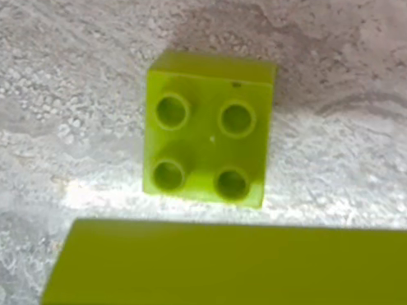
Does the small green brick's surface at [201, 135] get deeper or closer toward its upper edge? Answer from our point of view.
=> Closer.
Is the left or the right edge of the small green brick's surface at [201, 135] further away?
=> The left edge.
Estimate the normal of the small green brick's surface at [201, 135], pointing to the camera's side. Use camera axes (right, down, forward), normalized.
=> [-0.16, 0.36, -0.92]
